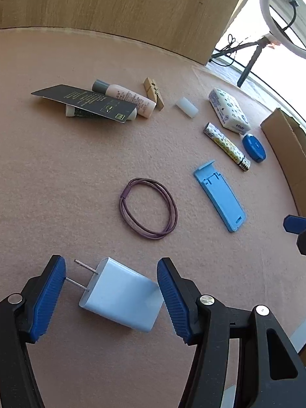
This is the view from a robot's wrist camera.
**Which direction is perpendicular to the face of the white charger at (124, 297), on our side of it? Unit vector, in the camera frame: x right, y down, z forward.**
[0.44, -0.33, -0.84]

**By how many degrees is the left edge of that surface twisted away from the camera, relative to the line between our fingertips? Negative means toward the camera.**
-14

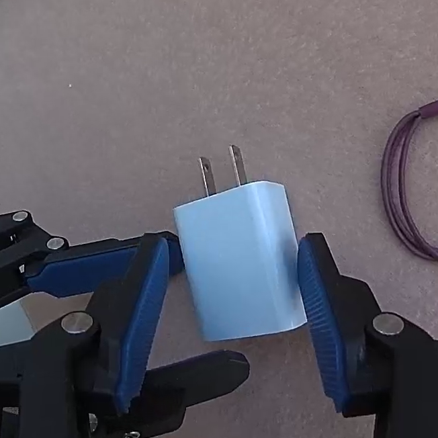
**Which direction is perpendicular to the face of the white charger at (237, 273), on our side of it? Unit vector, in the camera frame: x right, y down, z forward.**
[-0.47, 0.01, -0.89]

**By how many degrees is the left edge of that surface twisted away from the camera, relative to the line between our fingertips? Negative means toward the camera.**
26

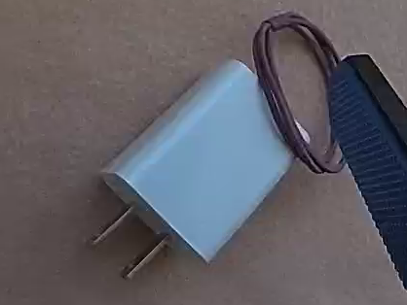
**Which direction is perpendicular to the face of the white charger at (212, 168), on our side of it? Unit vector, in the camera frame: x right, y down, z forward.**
[0.42, 0.00, -0.91]

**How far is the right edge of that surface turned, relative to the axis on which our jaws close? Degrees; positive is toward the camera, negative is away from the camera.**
-19

